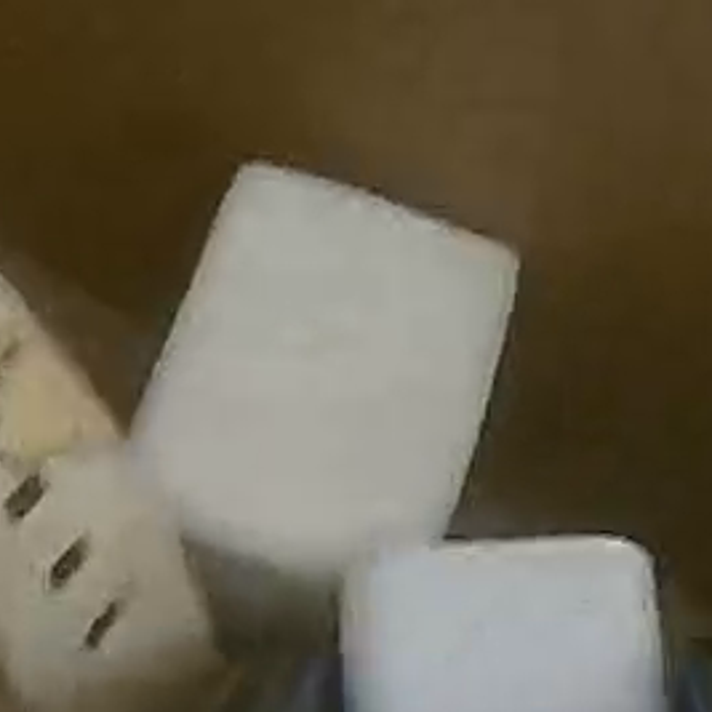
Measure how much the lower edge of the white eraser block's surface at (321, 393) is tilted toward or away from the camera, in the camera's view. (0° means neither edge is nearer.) 23 deg toward
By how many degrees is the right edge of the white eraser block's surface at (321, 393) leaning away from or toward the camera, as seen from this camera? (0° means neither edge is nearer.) 9 deg away
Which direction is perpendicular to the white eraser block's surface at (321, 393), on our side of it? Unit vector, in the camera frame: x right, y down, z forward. x=0.16, y=-0.40, z=-0.90
